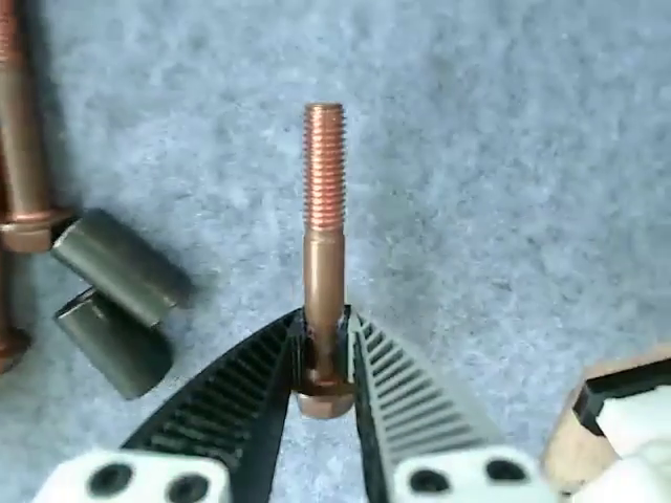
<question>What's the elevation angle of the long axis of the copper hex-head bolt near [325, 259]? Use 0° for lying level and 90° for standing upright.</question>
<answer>7 degrees</answer>
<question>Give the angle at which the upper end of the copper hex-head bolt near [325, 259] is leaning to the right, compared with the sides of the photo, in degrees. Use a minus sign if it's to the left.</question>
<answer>1</answer>
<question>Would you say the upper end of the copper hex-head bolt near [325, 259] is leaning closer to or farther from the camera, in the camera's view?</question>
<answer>closer</answer>
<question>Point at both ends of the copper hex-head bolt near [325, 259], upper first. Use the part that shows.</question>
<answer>[327, 103] and [322, 417]</answer>
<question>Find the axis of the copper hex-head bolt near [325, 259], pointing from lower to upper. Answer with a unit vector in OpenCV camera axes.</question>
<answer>[0.02, -0.96, -0.27]</answer>
